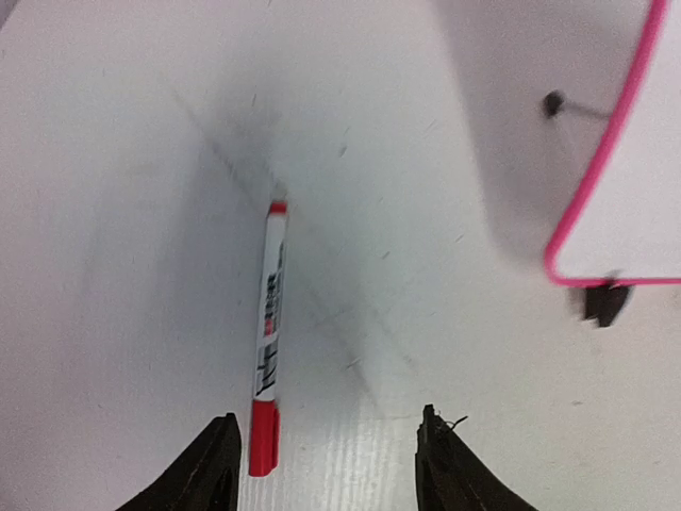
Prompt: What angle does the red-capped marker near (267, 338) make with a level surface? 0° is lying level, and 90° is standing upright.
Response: 1 degree

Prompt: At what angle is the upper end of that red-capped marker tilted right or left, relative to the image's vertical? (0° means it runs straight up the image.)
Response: right by 3 degrees

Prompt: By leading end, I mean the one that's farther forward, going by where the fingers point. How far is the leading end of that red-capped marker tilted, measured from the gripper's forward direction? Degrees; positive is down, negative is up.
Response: -52

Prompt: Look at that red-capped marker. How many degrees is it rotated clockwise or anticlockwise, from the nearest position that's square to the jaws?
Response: clockwise by 4 degrees

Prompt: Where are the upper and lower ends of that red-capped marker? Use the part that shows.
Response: (278, 200) and (262, 477)

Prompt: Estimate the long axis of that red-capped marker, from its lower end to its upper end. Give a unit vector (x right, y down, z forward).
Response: [0.05, -0.98, 0.20]

